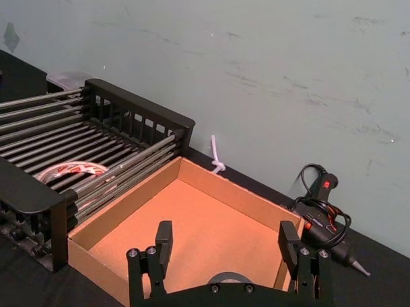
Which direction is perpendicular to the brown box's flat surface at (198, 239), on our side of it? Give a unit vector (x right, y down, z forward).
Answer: [0.23, -0.84, -0.50]
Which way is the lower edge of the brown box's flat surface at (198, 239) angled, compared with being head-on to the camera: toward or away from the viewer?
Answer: toward
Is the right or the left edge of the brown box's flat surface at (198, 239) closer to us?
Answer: left
